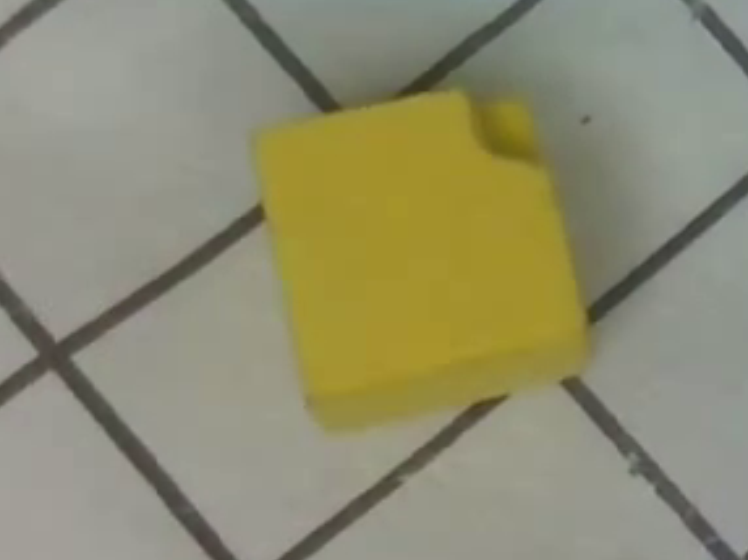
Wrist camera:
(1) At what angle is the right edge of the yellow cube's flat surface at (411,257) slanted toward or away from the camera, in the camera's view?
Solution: 3° toward the camera.
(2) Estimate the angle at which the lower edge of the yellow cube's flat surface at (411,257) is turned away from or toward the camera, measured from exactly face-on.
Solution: 8° toward the camera.
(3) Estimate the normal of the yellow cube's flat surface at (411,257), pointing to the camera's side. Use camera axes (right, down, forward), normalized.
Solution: x=-0.06, y=-0.14, z=-0.99
